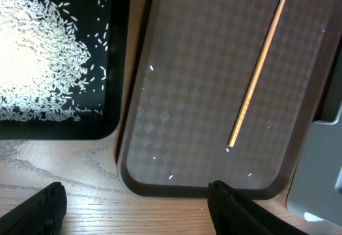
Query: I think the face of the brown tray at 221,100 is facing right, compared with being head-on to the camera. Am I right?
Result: yes
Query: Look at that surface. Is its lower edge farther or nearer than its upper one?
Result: farther
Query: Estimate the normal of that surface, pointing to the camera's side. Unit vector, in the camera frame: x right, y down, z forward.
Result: x=0.44, y=0.20, z=-0.87
